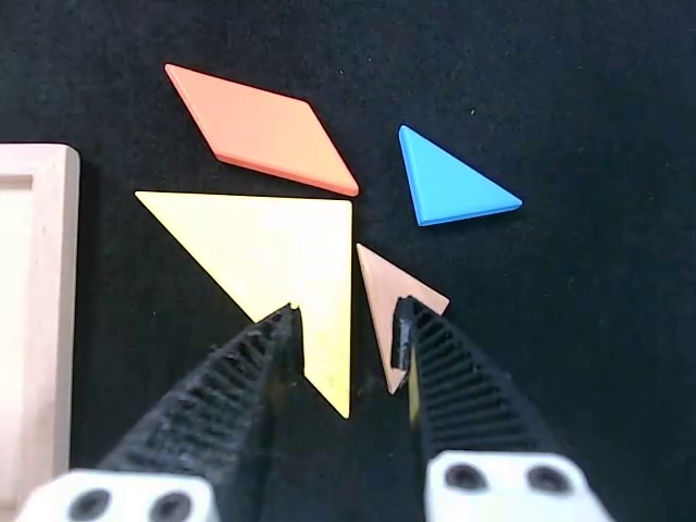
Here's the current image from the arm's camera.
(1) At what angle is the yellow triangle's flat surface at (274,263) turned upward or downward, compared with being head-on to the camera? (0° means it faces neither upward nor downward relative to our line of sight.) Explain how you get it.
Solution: Normal (right, down, forward): [0.01, -0.08, -1.00]
Result: 4° upward
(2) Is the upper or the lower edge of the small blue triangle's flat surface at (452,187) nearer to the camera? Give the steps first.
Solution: Normal (right, down, forward): [0.05, -0.17, -0.98]
Result: the lower edge
